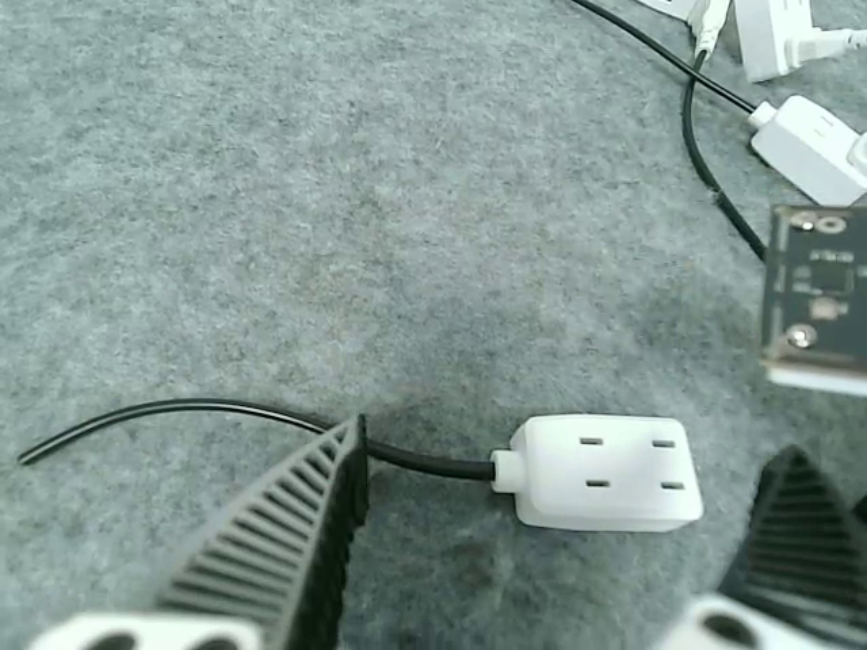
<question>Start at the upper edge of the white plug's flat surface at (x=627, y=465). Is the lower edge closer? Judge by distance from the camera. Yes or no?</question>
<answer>yes</answer>
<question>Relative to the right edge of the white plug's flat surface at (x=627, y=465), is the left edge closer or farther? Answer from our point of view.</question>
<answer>closer</answer>
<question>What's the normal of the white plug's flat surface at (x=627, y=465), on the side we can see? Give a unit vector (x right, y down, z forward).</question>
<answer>(0.13, -0.49, -0.86)</answer>
